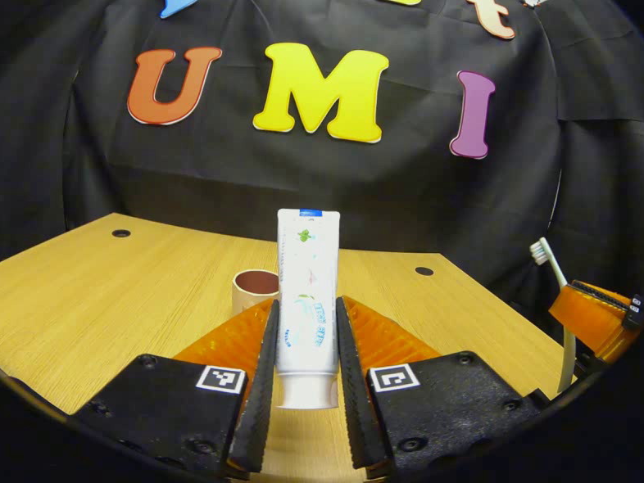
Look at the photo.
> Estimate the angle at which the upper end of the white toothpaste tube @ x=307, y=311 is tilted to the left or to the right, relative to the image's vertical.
to the right by 1 degree
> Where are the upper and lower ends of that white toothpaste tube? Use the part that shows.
x=309, y=209 and x=305, y=410
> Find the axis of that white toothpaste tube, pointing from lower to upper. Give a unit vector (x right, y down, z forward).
x=-0.01, y=-0.94, z=0.33
